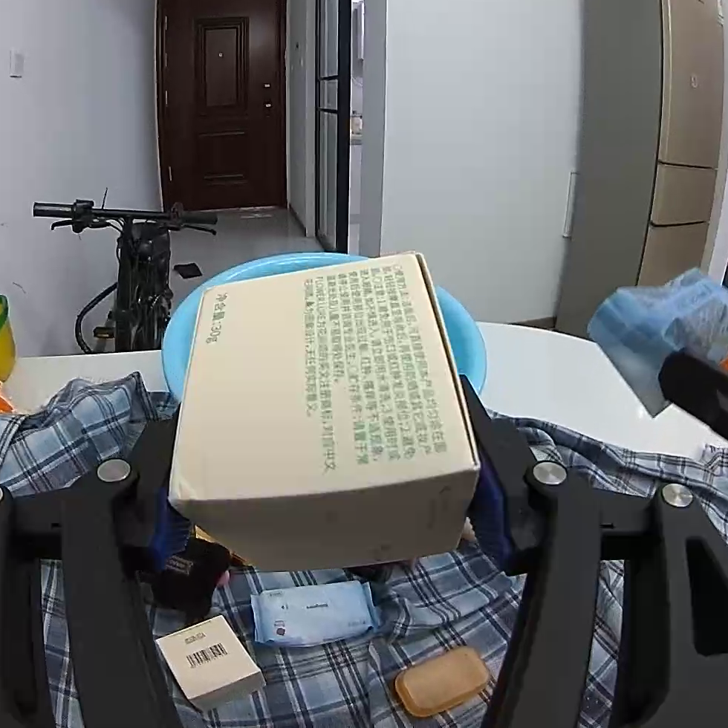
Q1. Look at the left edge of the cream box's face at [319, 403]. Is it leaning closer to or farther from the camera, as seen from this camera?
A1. Farther.

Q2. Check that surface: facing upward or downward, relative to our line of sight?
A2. Up.

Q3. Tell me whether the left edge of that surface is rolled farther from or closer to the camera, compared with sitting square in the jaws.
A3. Farther.

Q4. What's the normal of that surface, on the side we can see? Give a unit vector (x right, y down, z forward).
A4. (-0.15, -0.60, -0.79)

